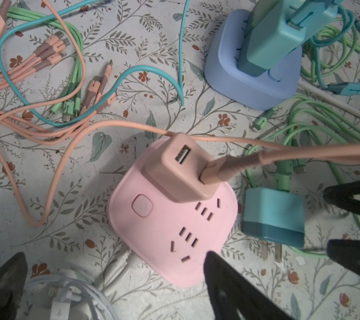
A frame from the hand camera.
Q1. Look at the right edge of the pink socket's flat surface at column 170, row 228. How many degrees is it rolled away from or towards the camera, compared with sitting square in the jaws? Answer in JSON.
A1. {"direction": "away", "degrees": 6}

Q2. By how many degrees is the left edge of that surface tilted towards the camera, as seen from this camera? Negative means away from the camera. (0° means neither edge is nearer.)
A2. 24

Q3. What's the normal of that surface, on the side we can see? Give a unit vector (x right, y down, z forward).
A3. x=0.44, y=-0.24, z=-0.86

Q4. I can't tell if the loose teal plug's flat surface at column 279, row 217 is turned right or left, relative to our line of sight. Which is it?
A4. Right

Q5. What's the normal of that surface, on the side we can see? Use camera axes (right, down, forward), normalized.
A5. x=0.32, y=-0.27, z=-0.91

